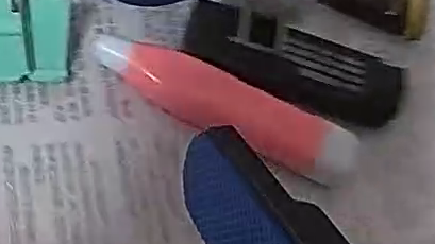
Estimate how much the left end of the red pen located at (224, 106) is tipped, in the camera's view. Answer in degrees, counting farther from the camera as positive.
-7
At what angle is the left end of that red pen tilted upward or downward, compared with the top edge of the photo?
Up by 26°
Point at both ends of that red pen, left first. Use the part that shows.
(93, 43) and (353, 168)
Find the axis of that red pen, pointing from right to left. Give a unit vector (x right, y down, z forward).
[-0.89, -0.44, -0.11]
